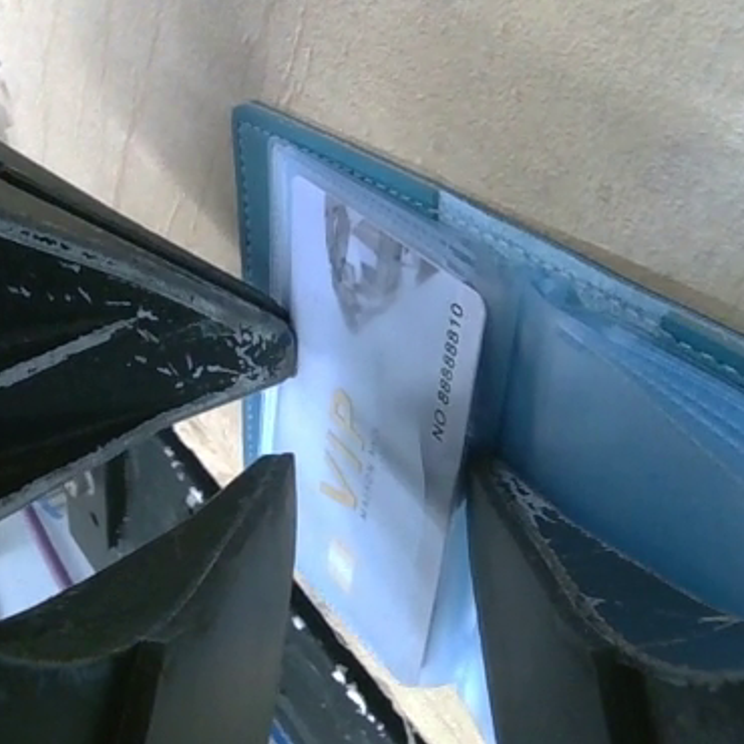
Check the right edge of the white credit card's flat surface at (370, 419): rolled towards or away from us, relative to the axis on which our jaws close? Towards us
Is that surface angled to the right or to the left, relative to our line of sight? To the left
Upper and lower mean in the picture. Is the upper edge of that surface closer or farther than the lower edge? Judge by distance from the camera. Closer
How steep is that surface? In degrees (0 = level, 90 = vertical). 3°
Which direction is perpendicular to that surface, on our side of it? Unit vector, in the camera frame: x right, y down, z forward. [-0.76, 0.32, -0.56]
